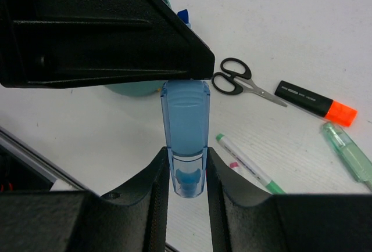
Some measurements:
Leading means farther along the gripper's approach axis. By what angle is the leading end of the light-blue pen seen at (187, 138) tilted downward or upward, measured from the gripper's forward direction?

66° upward

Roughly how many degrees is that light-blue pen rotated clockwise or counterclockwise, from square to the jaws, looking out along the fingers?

2° counterclockwise

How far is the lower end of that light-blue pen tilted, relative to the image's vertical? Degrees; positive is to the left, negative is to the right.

-2

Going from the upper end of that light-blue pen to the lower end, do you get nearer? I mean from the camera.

no

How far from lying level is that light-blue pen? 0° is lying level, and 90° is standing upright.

41°

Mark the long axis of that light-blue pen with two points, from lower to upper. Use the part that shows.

(190, 198) and (185, 80)

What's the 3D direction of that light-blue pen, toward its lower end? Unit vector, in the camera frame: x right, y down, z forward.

(0.04, 0.89, 0.46)

